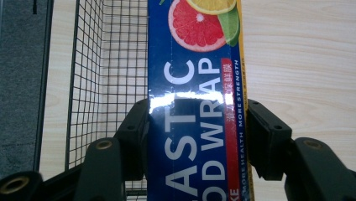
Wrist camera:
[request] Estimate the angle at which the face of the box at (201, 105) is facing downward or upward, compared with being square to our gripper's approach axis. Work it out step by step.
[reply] Normal (right, down, forward): (0.01, -0.15, -0.99)
Fingers: (0.00, -0.30, 0.95)
Result: 26° up
